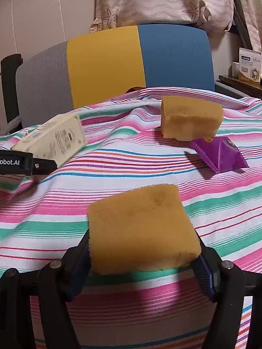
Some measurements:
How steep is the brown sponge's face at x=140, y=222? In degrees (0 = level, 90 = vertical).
6°
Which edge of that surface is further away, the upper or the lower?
upper
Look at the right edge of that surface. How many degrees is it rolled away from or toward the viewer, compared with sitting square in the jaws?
toward by 8°
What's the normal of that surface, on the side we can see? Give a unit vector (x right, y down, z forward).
(-0.17, -0.80, -0.58)
